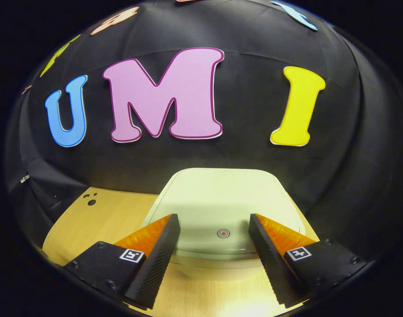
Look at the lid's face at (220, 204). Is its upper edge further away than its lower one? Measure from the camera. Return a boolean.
true

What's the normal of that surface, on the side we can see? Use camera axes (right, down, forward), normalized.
x=-0.03, y=-0.91, z=-0.42

